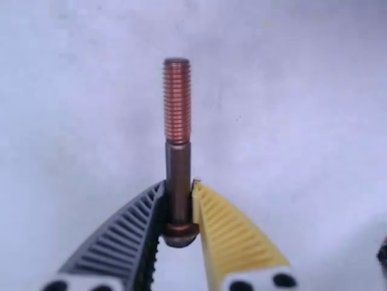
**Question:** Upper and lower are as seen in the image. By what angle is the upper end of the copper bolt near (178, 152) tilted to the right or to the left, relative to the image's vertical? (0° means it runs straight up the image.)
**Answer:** Left by 2°

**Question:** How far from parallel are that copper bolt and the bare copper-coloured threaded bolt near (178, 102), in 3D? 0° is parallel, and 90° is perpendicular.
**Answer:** 2°

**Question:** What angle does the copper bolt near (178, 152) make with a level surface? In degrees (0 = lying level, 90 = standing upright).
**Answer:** 8°

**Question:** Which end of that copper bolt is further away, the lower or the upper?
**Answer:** Lower

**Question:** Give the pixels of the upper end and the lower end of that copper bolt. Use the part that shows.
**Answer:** (176, 58) and (181, 247)

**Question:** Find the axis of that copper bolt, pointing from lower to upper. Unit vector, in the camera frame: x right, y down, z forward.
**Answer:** x=-0.01, y=-0.97, z=-0.24

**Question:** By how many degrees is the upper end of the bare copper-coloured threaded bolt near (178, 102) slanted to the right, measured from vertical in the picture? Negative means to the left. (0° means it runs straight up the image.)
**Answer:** -2

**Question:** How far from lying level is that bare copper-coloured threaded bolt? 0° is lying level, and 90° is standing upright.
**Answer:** 7°

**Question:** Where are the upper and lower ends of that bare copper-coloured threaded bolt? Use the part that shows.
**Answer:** (176, 58) and (179, 143)

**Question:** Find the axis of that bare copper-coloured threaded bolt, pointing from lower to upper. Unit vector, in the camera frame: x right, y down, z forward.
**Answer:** x=-0.01, y=-0.96, z=-0.27

